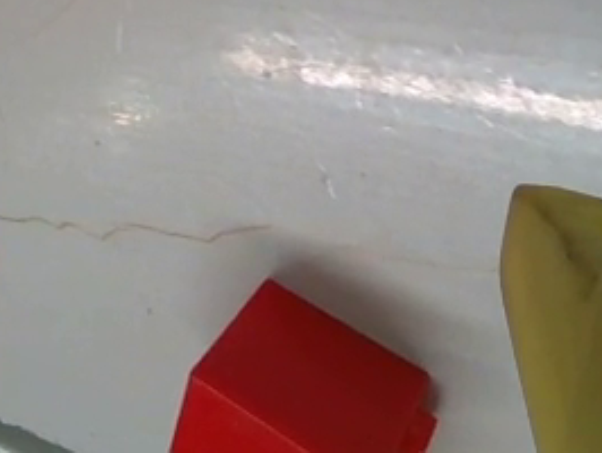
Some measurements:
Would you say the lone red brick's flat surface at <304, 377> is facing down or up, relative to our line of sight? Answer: up
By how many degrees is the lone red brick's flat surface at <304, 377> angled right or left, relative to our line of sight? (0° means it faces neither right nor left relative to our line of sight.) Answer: right by 17°
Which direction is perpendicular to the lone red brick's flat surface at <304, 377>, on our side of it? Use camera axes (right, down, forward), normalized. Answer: x=0.22, y=-0.71, z=-0.66
